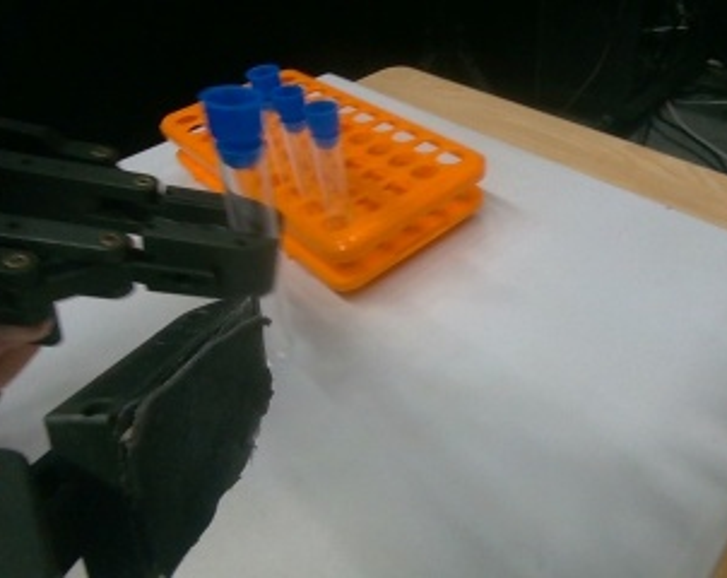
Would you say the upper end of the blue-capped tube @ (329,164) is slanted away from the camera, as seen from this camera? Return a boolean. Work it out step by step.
Ends: upper (319,99); lower (339,225)
Axis, lower to upper (right, down, forward): [-0.09, -0.70, -0.71]
Result: false

